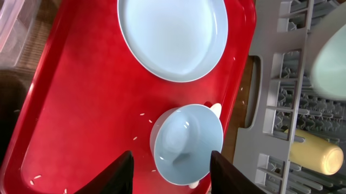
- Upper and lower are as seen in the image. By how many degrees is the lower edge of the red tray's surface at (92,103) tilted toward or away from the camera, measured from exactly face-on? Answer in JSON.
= {"direction": "away", "degrees": 6}
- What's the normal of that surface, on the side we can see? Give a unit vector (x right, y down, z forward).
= [0.48, 0.07, -0.88]
